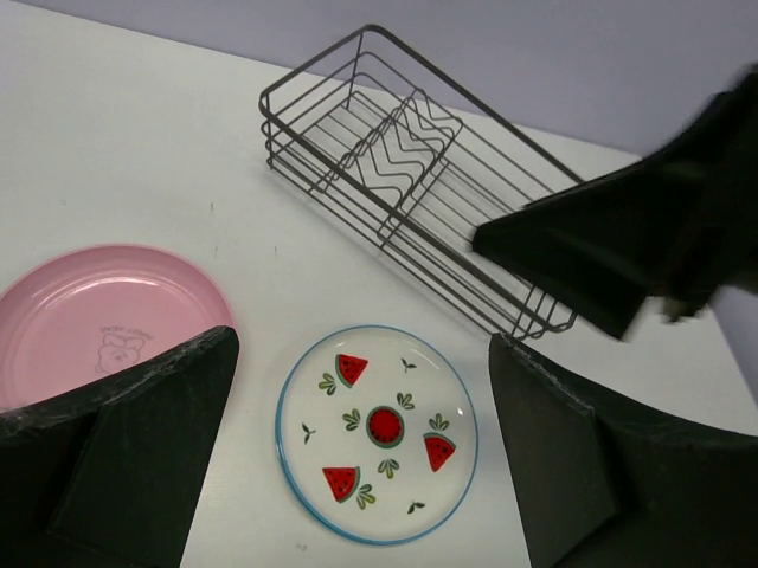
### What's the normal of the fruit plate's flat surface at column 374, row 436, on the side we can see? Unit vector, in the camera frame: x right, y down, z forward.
[0.39, -0.47, -0.79]

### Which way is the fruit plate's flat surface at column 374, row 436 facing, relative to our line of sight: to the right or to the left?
To the right

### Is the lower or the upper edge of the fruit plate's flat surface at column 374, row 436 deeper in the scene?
The upper edge

